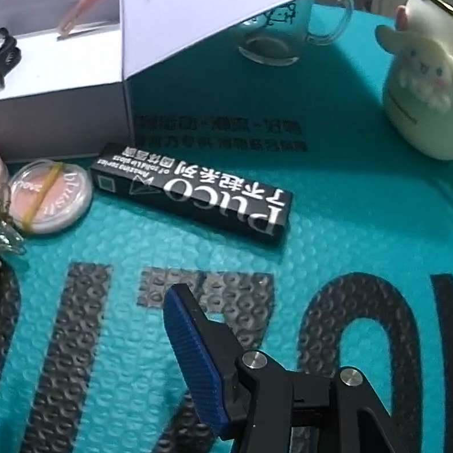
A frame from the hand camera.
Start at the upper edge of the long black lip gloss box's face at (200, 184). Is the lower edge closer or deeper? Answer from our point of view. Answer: Closer.
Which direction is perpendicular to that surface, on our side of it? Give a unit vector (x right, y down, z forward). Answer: (0.11, -0.56, -0.82)
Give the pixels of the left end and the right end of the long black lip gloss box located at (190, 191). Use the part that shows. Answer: (92, 161) and (287, 224)
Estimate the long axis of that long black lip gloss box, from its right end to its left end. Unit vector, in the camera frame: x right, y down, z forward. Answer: (-0.94, -0.33, 0.08)
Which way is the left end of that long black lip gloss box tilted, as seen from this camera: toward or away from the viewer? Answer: Away.
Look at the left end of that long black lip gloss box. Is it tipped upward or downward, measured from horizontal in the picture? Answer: Up.
